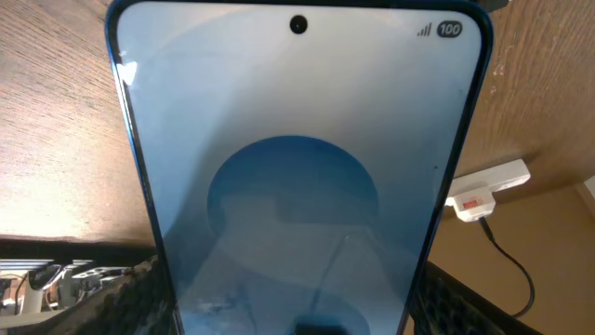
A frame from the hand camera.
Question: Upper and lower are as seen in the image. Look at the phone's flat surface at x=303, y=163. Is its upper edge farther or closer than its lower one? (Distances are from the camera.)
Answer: Closer

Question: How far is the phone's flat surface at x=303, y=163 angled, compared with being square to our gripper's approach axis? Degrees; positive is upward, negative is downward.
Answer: 0

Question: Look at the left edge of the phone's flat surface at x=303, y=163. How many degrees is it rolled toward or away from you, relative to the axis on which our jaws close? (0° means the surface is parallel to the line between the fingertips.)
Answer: 1° away

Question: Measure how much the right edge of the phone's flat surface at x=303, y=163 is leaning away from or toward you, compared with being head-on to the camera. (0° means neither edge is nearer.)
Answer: 0°

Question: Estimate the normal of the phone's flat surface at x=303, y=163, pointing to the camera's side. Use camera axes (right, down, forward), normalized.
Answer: [-0.03, 0.43, -0.90]

